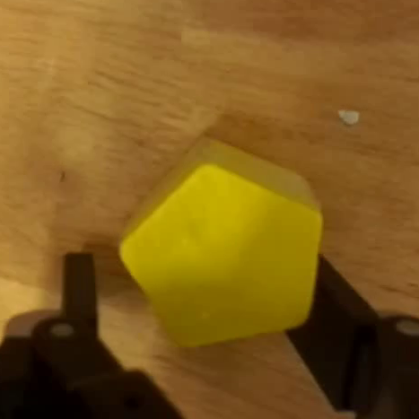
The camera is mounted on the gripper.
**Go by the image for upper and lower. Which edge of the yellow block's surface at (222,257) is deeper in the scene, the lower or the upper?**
Lower

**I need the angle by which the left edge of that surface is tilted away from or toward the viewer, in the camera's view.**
Away by 1 deg

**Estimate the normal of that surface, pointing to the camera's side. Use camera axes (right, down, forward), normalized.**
[-0.03, 0.27, -0.96]

